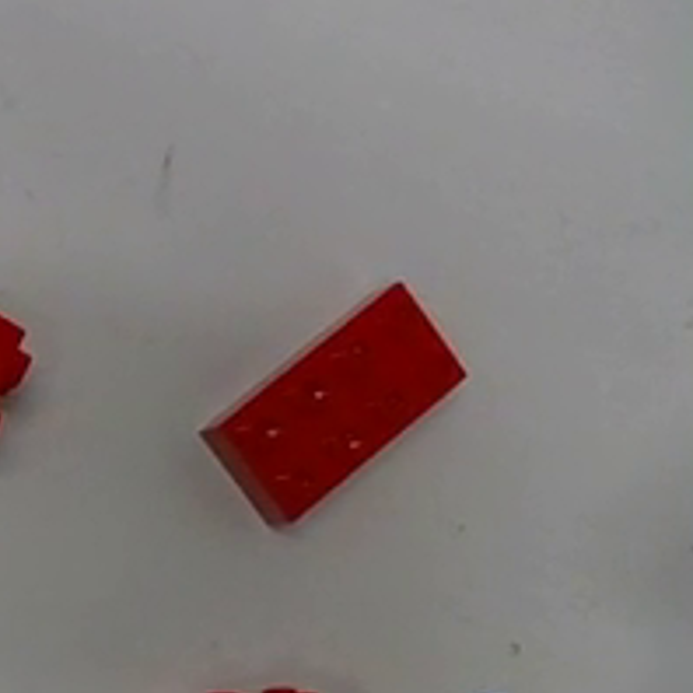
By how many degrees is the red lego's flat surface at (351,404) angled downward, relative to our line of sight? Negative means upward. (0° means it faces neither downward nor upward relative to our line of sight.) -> -5
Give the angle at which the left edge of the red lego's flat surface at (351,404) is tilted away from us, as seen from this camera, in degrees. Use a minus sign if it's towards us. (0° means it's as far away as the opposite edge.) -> -23
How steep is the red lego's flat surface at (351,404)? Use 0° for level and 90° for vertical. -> 1°
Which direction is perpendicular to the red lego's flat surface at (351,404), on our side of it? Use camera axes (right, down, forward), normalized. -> [0.39, -0.12, -0.91]
